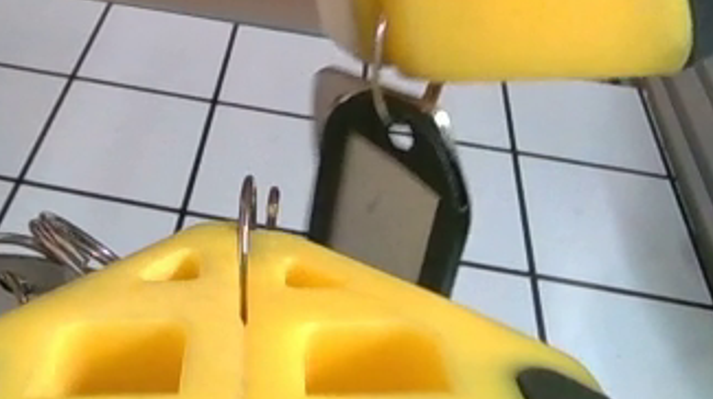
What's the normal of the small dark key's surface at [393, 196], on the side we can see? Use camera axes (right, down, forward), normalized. [-0.70, 0.30, -0.65]
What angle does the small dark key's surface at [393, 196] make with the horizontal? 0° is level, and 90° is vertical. 82°.
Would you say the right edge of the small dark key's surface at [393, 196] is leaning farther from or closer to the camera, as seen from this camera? Closer.
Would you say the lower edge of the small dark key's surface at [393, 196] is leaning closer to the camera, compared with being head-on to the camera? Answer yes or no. No.
